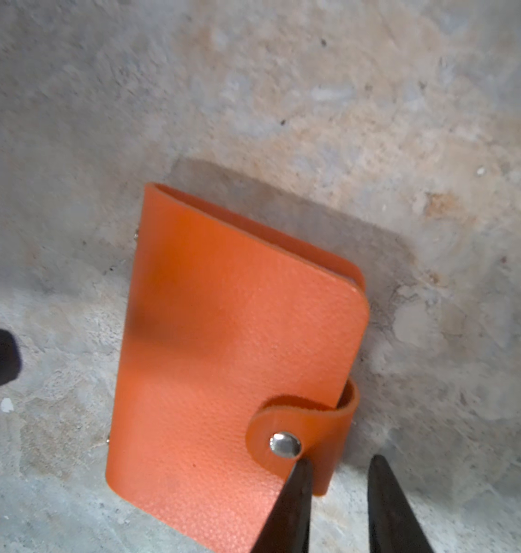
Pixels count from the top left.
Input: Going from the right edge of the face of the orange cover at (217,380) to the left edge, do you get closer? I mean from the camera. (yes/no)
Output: No.
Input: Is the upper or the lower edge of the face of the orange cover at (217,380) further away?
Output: The lower edge.
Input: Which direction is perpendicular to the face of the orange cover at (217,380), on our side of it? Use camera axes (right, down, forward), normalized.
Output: [-0.46, 0.18, -0.87]
